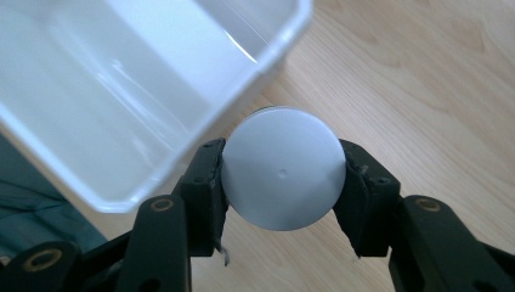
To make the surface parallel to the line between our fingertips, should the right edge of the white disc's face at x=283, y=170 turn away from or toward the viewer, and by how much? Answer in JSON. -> {"turn": "away", "degrees": 2}
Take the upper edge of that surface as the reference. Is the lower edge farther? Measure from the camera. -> yes
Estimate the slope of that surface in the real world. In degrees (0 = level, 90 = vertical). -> 3°
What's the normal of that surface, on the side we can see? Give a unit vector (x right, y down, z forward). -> x=-0.03, y=0.10, z=-0.99
